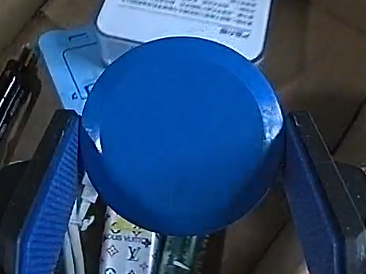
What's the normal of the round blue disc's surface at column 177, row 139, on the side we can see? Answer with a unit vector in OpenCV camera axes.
x=-0.04, y=-0.01, z=-1.00
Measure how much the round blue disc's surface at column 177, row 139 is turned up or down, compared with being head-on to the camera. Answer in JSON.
{"direction": "none", "degrees": 0}
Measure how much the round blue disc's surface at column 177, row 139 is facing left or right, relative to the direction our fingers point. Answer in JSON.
{"direction": "left", "degrees": 3}
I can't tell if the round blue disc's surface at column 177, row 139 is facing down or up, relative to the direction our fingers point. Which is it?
up
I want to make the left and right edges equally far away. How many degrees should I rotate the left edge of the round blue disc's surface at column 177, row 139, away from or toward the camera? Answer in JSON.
{"turn": "toward", "degrees": 3}
